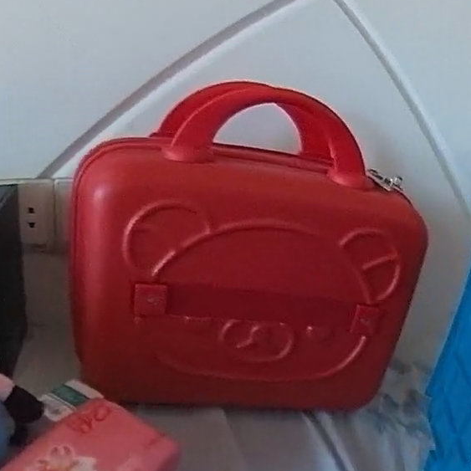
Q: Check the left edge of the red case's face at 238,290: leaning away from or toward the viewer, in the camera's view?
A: Toward the viewer
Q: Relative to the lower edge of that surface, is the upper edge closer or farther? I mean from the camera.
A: Closer
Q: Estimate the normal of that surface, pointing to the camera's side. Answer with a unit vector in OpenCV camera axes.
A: [0.21, 0.32, -0.93]
